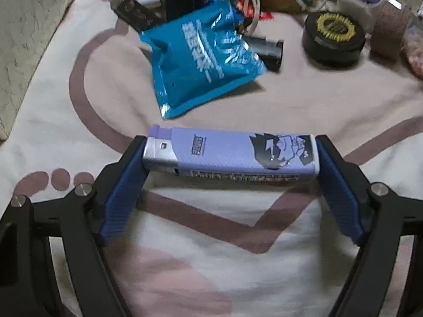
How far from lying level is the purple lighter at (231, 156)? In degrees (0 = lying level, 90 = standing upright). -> 0°.
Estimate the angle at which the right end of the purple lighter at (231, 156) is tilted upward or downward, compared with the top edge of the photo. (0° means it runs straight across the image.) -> Down by 6°.
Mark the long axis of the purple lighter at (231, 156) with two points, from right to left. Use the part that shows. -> (318, 162) and (144, 144)
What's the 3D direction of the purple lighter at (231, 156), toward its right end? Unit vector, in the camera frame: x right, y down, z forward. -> [0.99, 0.12, -0.10]
